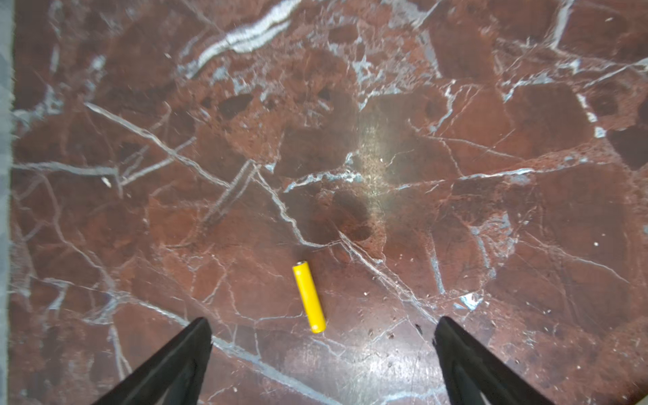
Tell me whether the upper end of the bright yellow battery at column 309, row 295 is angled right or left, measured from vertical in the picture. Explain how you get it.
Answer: Ends: upper column 299, row 262; lower column 320, row 332
Result: left
